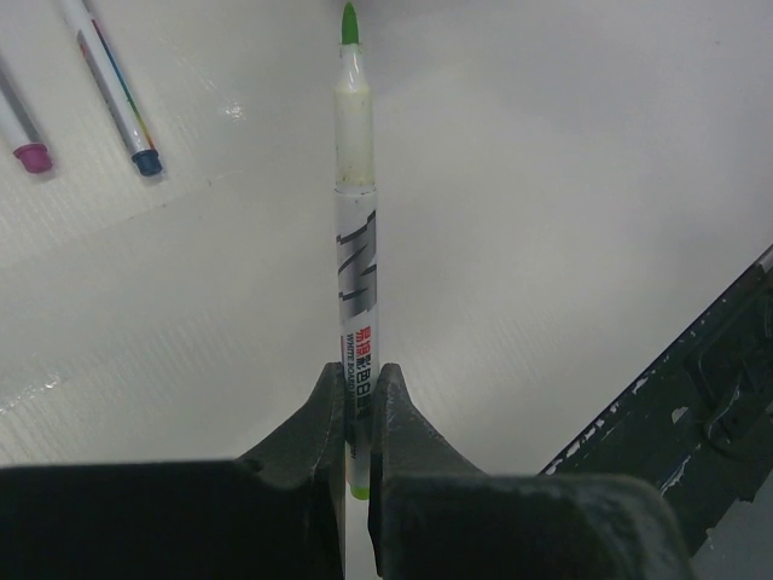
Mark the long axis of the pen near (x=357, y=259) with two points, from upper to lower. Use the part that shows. (x=352, y=3) and (x=363, y=498)
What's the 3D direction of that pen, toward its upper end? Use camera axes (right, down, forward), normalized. (0.00, -0.92, -0.40)
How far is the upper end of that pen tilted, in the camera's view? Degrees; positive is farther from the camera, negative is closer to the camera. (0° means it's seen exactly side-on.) -26
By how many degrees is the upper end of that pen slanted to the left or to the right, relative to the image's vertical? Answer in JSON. {"direction": "left", "degrees": 1}
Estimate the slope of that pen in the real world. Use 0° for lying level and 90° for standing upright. 29°
